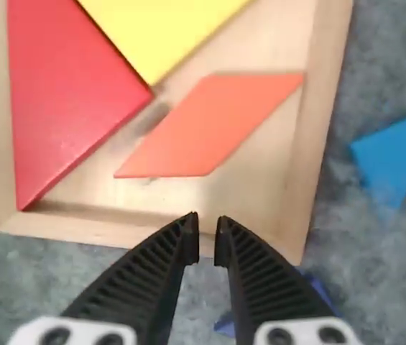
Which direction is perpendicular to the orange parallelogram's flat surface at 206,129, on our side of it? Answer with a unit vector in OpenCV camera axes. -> (-0.06, 0.26, -0.96)
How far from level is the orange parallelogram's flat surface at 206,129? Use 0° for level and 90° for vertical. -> 1°
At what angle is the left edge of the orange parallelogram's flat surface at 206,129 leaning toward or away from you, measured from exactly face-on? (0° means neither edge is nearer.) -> 3° away from me
